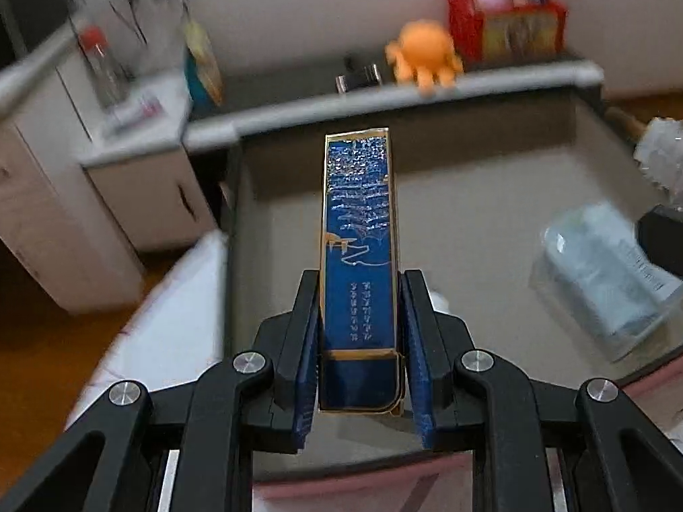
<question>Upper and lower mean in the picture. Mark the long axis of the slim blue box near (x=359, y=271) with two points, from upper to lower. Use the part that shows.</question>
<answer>(x=358, y=128) and (x=360, y=412)</answer>
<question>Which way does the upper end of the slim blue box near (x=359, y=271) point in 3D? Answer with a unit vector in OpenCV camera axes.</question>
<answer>x=0.01, y=-0.95, z=0.32</answer>
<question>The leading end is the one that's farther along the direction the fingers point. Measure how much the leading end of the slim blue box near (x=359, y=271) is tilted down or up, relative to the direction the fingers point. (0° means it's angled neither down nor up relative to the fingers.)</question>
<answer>up by 45°</answer>
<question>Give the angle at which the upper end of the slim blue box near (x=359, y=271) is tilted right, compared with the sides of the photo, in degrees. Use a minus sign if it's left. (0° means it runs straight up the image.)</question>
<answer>0</answer>
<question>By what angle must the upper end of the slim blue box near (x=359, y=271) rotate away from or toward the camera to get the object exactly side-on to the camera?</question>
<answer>turn it toward the camera by 19°</answer>
